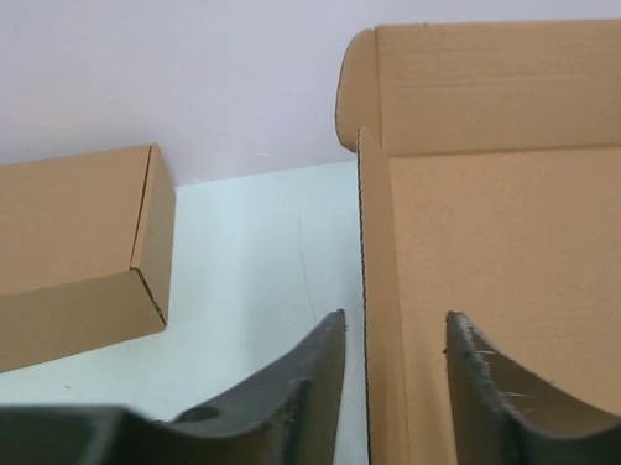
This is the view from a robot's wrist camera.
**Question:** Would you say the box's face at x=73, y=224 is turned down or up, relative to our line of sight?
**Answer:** up

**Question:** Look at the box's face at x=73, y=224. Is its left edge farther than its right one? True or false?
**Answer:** true

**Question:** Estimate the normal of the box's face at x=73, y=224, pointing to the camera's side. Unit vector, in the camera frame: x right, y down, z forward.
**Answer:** (-0.12, -0.78, -0.61)

